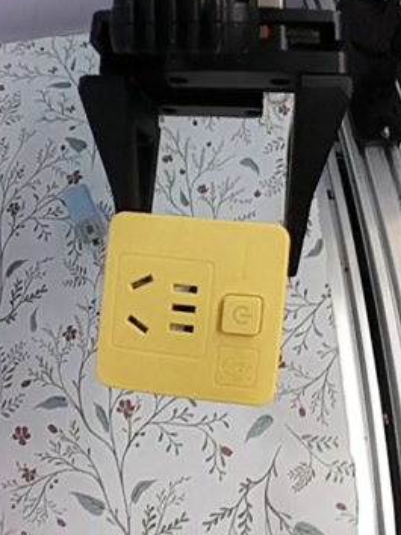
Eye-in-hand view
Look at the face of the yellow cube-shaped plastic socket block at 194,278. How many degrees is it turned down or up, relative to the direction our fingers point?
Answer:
38° up
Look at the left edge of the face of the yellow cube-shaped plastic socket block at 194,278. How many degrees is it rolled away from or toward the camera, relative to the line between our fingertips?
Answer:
8° away
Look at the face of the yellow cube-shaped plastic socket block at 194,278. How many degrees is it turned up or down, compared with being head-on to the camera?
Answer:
1° up
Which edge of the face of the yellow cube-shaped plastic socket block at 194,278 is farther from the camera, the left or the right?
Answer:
left
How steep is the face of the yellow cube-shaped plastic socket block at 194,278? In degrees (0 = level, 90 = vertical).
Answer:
25°
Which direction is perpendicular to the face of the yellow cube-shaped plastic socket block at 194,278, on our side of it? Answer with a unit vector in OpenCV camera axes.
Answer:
[-0.14, -0.04, -0.99]
